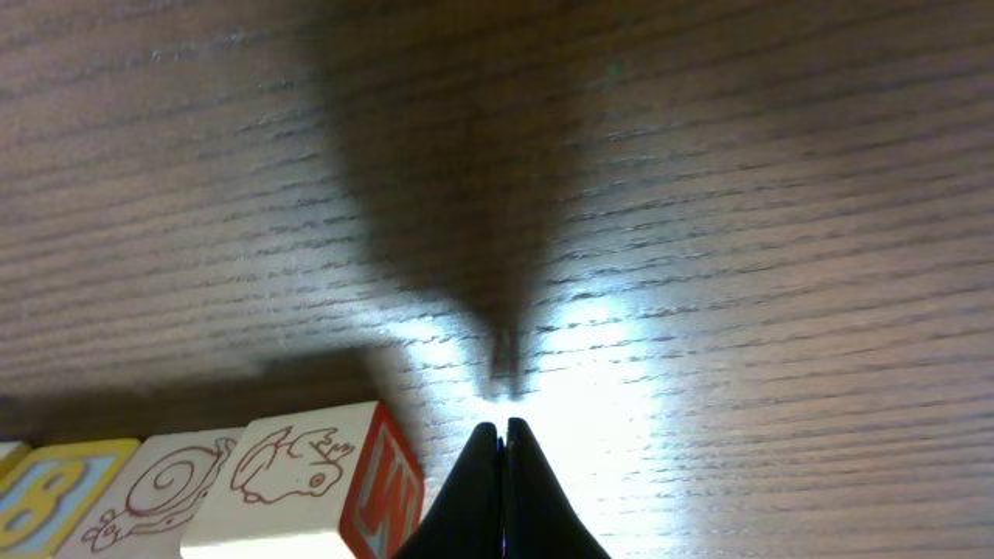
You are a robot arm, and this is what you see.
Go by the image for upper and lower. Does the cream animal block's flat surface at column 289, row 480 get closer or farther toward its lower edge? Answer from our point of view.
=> Closer
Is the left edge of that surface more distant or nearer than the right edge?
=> More distant
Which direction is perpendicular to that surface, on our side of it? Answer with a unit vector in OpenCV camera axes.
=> (-0.19, -0.83, -0.53)
